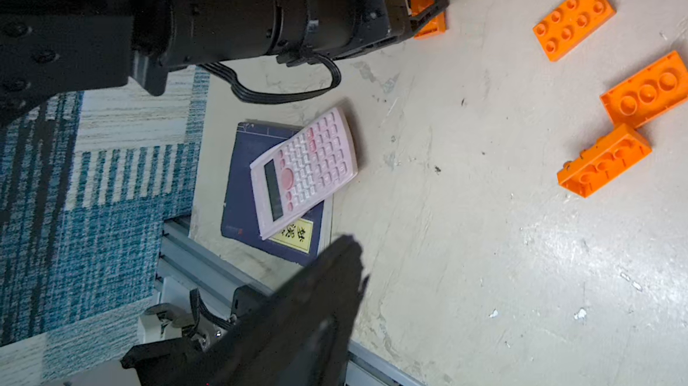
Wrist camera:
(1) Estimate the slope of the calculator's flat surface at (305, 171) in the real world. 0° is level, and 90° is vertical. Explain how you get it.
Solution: Normal (right, down, forward): [-0.78, 0.11, -0.62]
Up: [-0.80, 0.15, -0.58]
Result: 3°
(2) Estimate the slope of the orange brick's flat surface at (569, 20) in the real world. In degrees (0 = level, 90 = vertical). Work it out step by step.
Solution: Normal (right, down, forward): [-0.79, 0.15, -0.59]
Up: [-0.80, 0.15, -0.58]
Result: 0°
